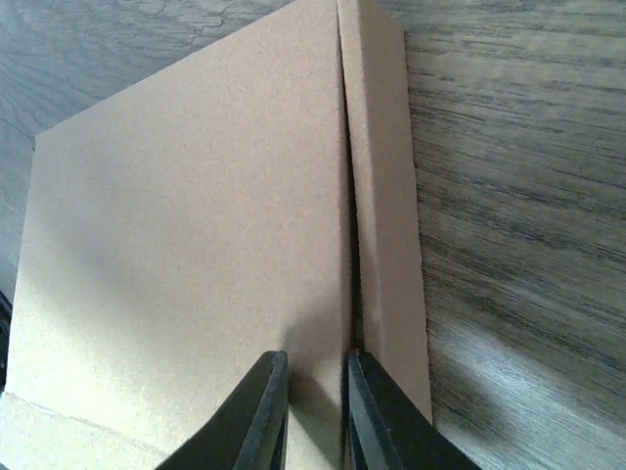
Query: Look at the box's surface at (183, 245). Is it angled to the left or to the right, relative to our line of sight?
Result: left
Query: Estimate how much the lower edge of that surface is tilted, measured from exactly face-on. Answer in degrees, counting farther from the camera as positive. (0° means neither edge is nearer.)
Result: -5
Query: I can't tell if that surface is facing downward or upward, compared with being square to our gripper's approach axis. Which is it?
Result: up
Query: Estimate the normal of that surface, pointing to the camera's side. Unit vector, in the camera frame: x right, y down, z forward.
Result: [-0.55, -0.07, -0.83]
